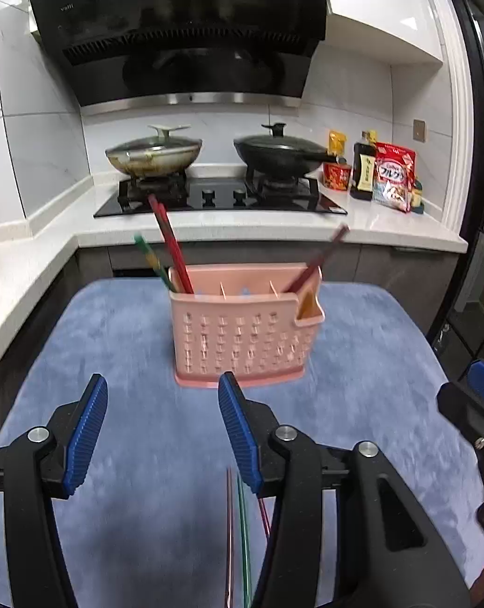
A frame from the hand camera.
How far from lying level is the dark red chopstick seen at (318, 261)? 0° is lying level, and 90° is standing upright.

61°

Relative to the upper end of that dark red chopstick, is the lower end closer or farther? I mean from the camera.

farther

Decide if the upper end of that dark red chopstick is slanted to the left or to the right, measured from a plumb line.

right

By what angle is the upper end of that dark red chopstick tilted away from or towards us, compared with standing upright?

away by 5°

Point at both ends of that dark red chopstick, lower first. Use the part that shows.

(286, 296) and (348, 227)

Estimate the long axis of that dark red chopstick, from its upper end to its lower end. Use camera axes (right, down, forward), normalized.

(-0.56, 0.61, 0.56)

